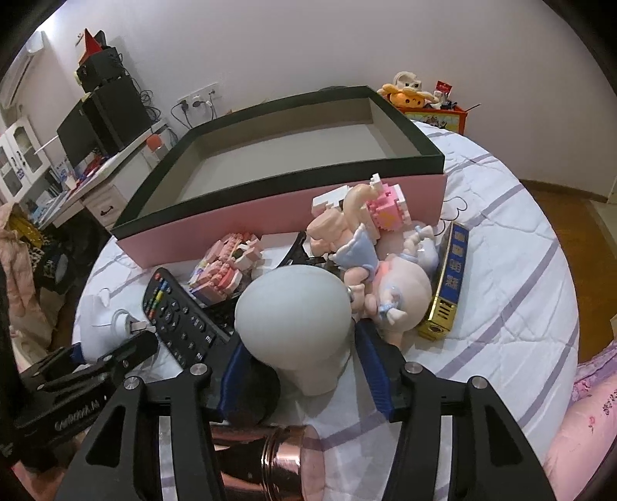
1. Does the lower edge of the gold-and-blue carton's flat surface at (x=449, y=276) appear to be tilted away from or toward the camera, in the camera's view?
toward
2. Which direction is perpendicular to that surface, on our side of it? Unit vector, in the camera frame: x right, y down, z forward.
[-0.04, -0.56, -0.82]
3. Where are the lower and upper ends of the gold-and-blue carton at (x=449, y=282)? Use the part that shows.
(x=432, y=340) and (x=459, y=223)
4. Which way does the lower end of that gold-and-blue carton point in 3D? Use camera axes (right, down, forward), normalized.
[-0.49, 0.73, -0.47]
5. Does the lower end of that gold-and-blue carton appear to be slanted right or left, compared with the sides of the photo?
left
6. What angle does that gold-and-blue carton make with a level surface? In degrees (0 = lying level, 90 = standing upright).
1 degree
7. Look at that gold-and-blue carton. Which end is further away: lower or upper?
upper
